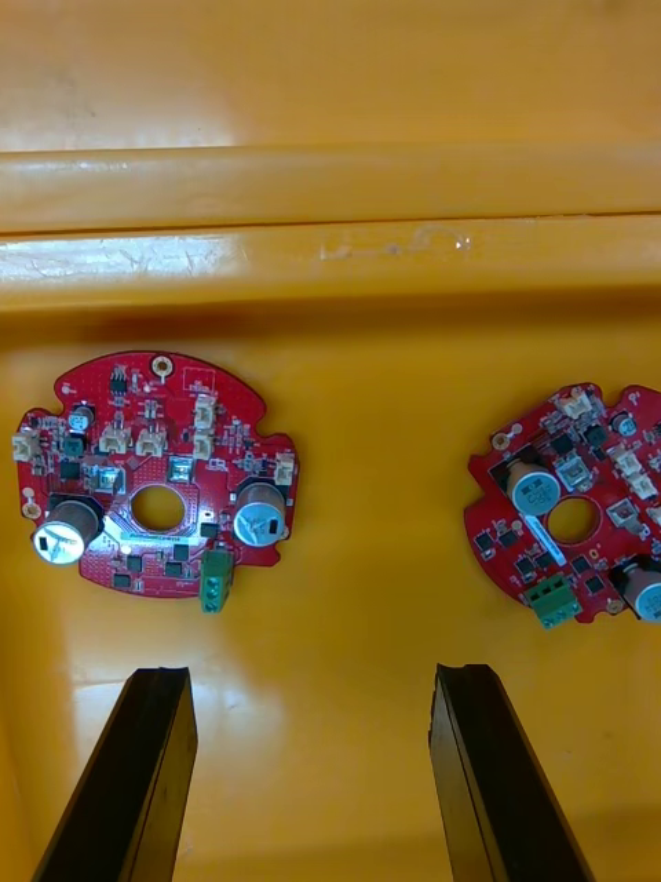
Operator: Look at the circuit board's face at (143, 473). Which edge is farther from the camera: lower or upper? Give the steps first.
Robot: Normal (right, down, forward): [0.08, 0.37, -0.93]
Result: Lower
